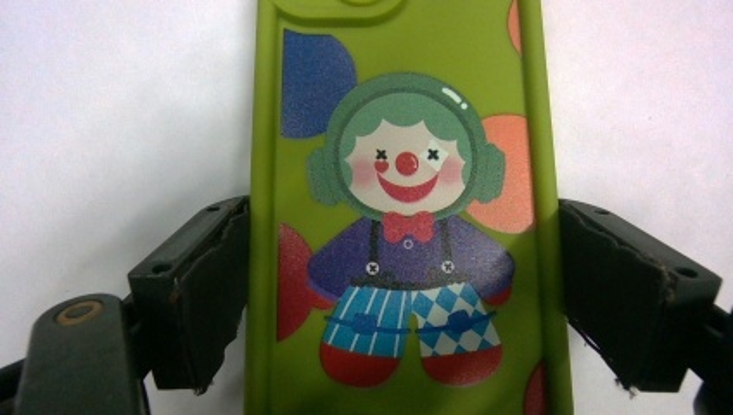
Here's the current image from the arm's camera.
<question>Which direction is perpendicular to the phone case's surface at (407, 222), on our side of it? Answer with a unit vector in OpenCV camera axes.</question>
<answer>[0.01, -0.15, -0.99]</answer>
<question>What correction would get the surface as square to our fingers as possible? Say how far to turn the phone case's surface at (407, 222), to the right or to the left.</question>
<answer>0 degrees</answer>
